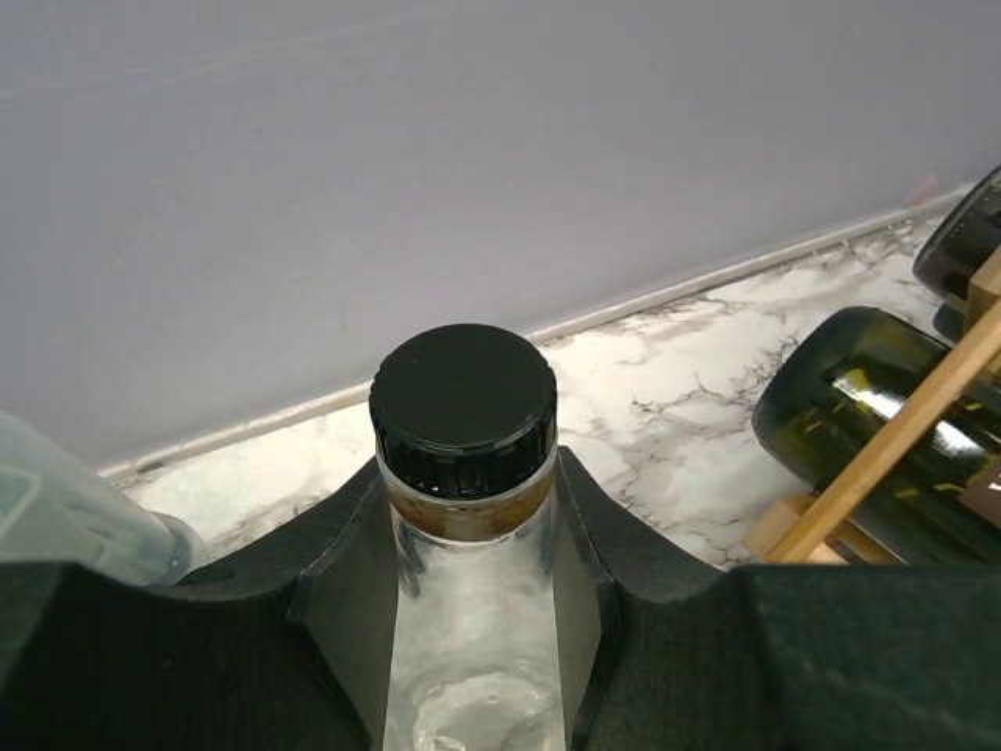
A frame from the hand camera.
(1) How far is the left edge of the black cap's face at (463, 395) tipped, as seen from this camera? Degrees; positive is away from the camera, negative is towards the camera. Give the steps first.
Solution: Normal (right, down, forward): x=0.04, y=-0.77, z=-0.64
Result: 0
